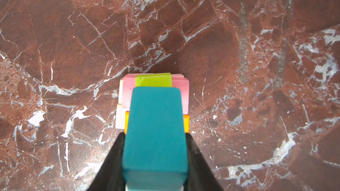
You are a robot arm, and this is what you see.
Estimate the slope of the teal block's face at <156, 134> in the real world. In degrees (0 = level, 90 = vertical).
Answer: 47 degrees
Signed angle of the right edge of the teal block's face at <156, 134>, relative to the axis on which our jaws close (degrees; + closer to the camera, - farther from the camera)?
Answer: -1
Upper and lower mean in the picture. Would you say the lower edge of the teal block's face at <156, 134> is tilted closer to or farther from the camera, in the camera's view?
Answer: Closer
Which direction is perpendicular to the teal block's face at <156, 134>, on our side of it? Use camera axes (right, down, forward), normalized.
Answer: (0.09, -0.55, -0.83)
